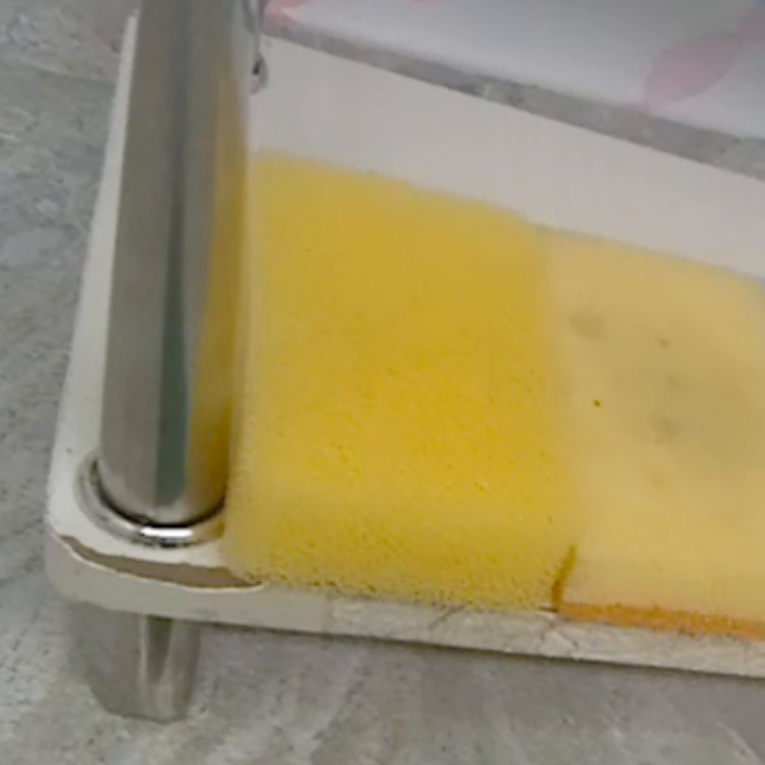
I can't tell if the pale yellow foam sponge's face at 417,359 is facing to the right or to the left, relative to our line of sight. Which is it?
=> Right
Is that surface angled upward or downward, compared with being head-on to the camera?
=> Up
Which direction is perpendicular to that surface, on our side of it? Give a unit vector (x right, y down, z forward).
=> [0.22, -0.72, -0.66]
